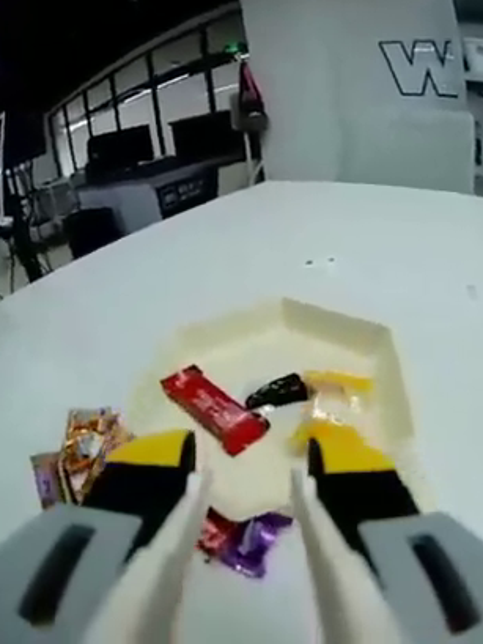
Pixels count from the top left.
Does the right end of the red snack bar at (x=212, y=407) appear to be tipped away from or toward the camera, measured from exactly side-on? toward
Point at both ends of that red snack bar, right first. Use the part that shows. (x=254, y=443) and (x=171, y=369)
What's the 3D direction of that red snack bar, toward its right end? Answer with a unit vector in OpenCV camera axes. [0.65, 0.38, -0.66]
